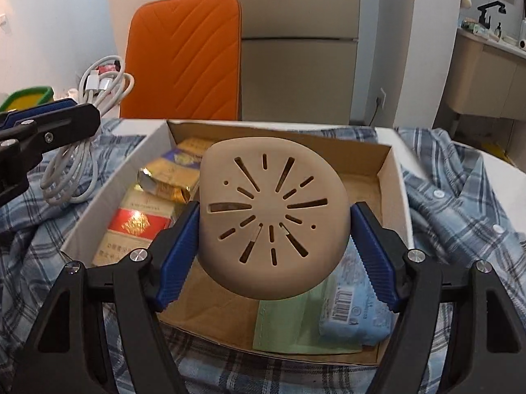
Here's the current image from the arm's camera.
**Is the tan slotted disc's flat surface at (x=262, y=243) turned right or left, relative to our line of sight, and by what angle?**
1 degree left

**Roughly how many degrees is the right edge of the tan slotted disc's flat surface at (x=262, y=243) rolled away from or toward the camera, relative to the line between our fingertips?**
2 degrees away from the camera

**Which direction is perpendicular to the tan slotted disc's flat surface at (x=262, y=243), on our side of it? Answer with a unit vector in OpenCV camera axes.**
[-0.02, -0.31, -0.95]

